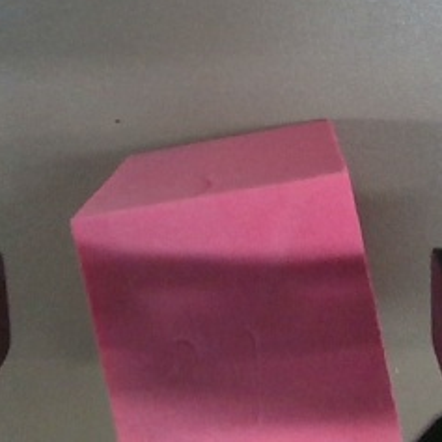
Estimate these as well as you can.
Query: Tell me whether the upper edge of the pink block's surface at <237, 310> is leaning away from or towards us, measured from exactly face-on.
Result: Towards us
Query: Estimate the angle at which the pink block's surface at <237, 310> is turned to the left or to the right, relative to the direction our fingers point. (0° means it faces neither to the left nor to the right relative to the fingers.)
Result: To the left by 4°
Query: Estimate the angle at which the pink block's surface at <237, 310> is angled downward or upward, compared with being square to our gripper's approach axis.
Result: Upward by 6°
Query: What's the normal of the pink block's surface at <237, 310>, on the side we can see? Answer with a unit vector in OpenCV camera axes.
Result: x=-0.13, y=0.30, z=-0.94
